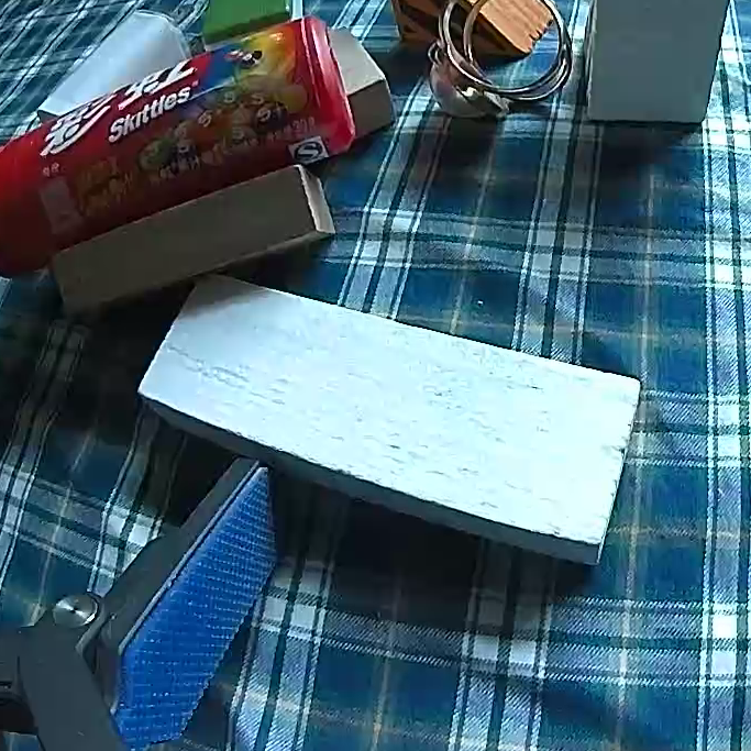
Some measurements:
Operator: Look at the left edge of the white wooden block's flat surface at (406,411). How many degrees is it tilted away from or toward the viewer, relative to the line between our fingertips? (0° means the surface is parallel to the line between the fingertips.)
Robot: 0°
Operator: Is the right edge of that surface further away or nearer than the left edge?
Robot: nearer
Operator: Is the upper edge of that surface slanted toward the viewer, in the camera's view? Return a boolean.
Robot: false
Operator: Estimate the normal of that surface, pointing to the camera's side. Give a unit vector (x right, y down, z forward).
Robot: (-0.24, -0.46, -0.86)
